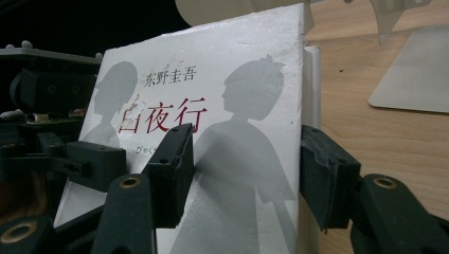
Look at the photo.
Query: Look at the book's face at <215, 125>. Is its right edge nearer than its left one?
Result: yes
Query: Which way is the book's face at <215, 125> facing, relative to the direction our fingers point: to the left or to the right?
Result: to the left
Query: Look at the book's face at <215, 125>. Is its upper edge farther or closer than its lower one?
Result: farther
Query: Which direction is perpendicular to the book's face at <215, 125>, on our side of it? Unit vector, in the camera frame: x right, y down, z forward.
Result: (-0.41, -0.31, -0.86)
